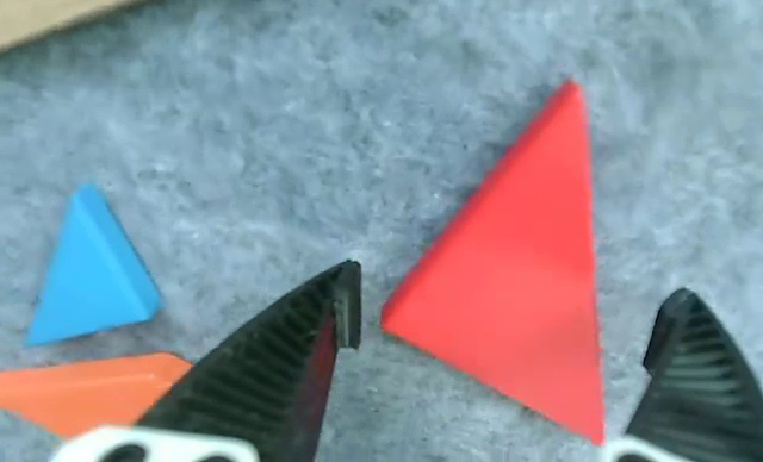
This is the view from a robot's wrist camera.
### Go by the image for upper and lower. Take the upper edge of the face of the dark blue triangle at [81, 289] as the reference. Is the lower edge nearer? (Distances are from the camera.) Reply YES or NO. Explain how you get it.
Normal (right, down, forward): (-0.03, 0.46, -0.89)
Result: NO

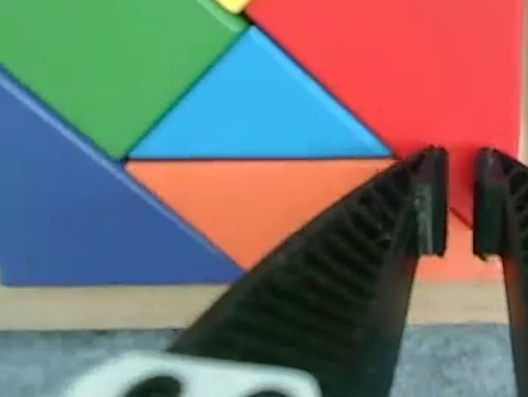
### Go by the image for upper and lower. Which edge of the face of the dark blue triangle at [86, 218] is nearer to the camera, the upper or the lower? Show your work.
Normal (right, down, forward): (-0.29, 0.46, -0.84)
Result: The upper edge.

